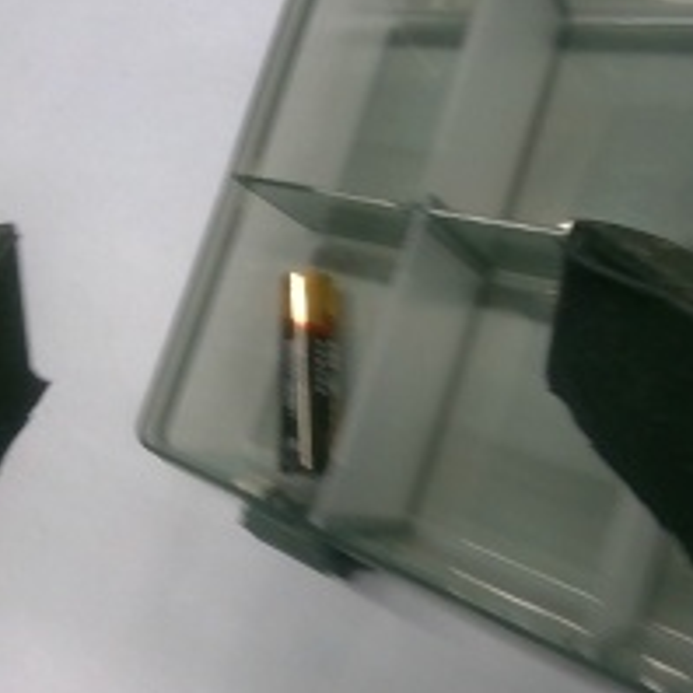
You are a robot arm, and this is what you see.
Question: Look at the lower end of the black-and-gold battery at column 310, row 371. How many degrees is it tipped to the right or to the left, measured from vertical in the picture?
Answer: to the left by 1°

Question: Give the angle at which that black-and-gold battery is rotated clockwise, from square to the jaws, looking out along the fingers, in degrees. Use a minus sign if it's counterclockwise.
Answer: 2

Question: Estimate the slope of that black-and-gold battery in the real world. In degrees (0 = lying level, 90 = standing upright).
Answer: 4°

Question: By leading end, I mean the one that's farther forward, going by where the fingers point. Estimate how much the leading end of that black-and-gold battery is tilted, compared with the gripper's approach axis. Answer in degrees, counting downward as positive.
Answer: -60

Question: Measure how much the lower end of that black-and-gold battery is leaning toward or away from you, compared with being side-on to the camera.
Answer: toward me by 6°

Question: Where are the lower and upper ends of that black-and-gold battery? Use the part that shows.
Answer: column 308, row 474 and column 312, row 271

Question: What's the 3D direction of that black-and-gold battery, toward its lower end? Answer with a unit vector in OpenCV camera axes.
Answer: x=-0.01, y=0.99, z=-0.13

